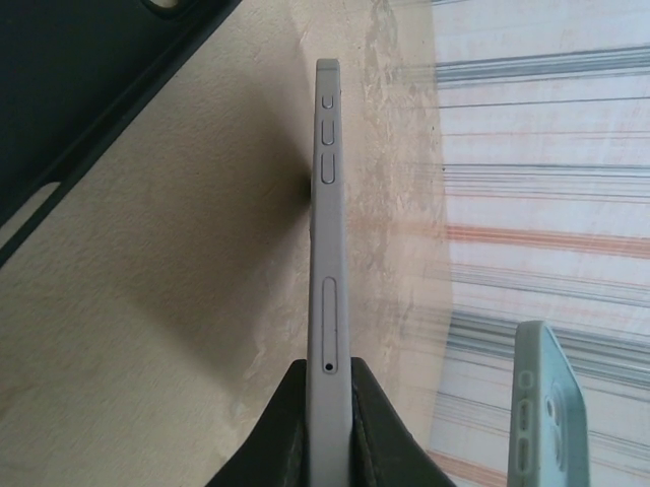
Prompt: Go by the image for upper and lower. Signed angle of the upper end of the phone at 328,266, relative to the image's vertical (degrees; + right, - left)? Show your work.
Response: Ends: upper 327,59; lower 330,486
Result: 0

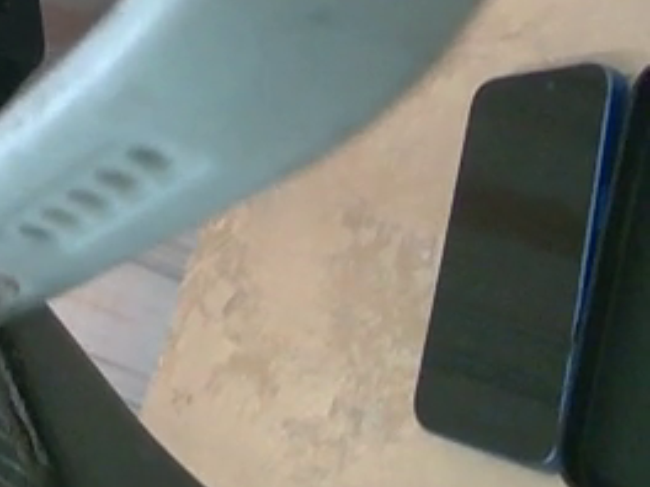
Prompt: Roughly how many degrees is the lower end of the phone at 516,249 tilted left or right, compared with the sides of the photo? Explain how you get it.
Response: Ends: lower 480,450; upper 551,56
Result: 10 degrees left.

